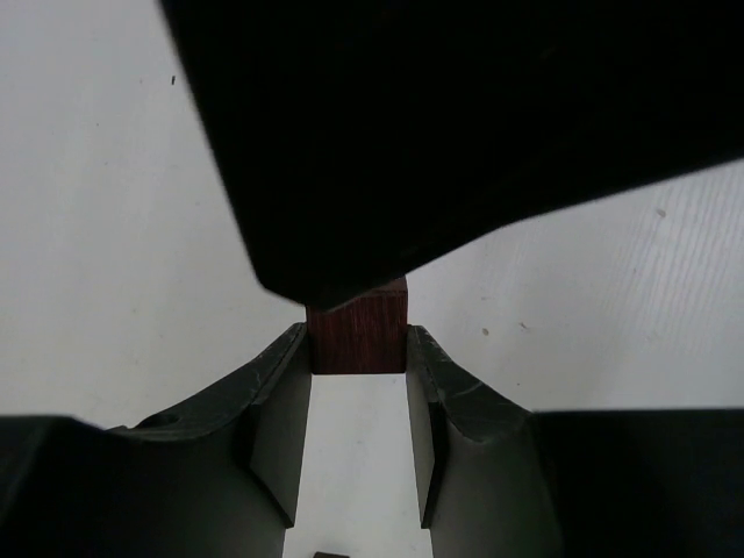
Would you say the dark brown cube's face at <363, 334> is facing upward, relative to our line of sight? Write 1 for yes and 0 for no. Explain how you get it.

Normal (right, down, forward): x=0.02, y=0.36, z=-0.93
Result: 0

